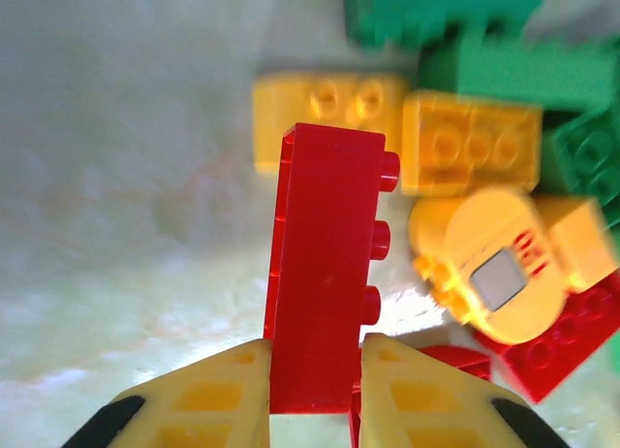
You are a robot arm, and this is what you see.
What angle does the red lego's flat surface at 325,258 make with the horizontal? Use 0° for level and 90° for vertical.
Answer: 7 degrees
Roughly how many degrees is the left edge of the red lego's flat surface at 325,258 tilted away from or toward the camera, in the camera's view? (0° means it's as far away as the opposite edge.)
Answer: 6 degrees toward
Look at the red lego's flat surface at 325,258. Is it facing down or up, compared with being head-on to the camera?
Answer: down
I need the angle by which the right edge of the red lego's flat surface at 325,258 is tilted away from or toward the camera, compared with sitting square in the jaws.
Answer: 4 degrees away
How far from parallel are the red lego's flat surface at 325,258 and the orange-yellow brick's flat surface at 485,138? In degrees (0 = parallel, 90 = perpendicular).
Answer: 20 degrees
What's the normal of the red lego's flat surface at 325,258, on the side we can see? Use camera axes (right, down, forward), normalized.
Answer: [0.06, 0.10, -0.99]
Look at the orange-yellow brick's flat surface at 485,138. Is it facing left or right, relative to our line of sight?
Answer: right
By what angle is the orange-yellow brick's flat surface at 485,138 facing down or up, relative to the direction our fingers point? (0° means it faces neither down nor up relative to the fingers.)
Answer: 19 degrees up
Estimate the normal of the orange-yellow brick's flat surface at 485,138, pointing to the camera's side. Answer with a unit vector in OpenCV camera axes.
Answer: [0.39, 0.18, -0.90]
